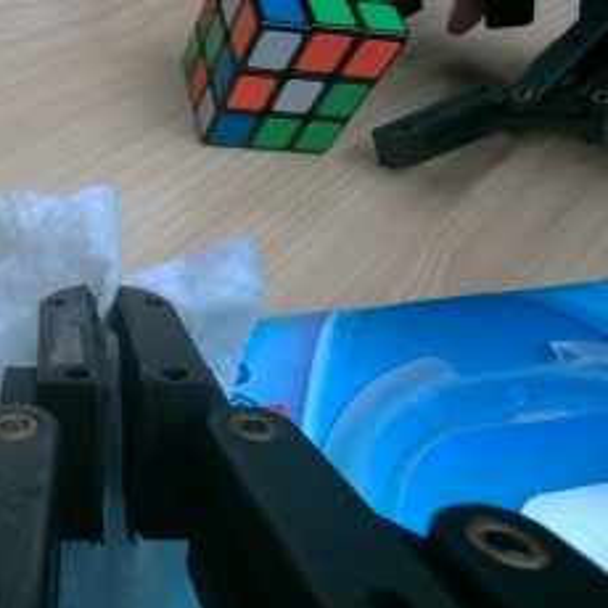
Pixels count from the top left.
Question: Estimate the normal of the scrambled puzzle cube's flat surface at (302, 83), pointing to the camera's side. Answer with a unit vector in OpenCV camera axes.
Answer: (0.23, 0.86, -0.46)

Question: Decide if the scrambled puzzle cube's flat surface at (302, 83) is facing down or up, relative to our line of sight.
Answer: down

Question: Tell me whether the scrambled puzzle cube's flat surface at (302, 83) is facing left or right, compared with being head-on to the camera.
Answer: right

